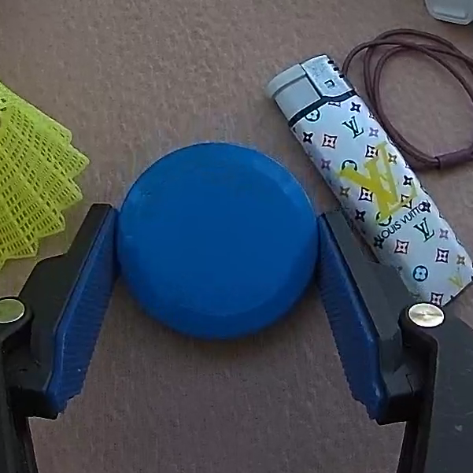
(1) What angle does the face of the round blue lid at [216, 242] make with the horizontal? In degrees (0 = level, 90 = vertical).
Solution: 9°
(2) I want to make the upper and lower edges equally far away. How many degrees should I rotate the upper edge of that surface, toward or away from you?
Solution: Turn it toward me by 3°
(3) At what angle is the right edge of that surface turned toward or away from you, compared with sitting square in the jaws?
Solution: Toward me by 1°
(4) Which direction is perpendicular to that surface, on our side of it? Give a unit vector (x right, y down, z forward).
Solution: [0.03, -0.06, -1.00]
